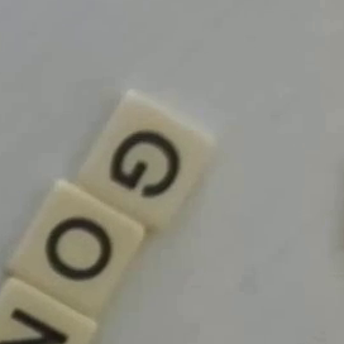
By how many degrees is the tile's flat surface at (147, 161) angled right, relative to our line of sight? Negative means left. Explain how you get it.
Normal (right, down, forward): [0.32, 0.00, -0.95]
Result: 17
